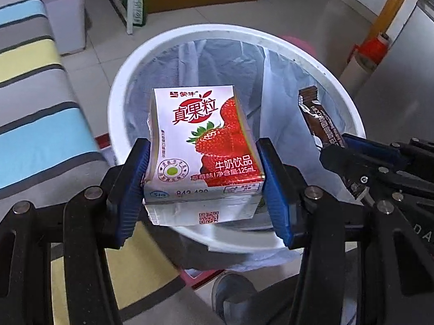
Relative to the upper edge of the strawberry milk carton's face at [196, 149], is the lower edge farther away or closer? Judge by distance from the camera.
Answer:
Closer.
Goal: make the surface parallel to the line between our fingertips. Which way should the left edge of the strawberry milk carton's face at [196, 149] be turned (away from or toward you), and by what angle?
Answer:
Turn it toward me by 1°.
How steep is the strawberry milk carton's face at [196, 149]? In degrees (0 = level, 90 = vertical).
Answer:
15°.
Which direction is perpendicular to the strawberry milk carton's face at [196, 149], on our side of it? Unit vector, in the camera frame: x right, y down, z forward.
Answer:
(0.03, -0.58, -0.81)
